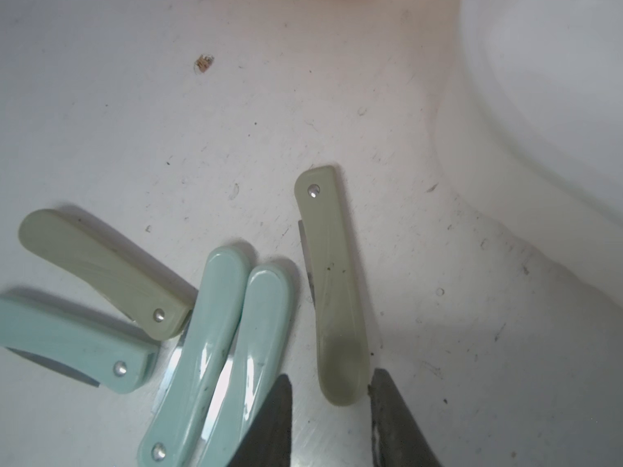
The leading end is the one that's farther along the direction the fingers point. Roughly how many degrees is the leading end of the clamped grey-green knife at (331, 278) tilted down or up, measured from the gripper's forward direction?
up by 49°

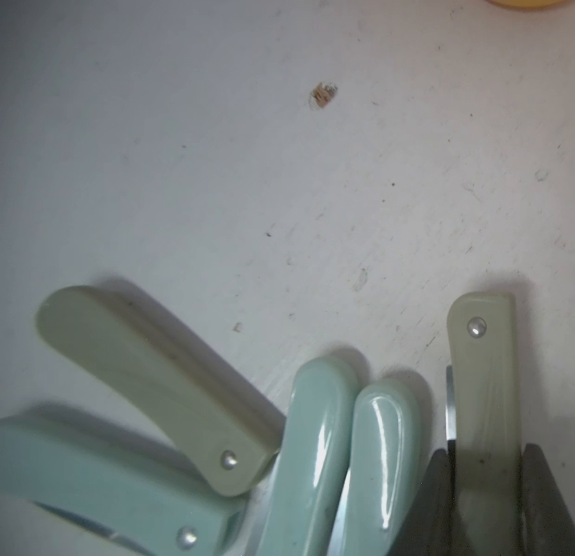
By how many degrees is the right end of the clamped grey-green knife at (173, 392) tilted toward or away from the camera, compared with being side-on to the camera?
toward by 30°

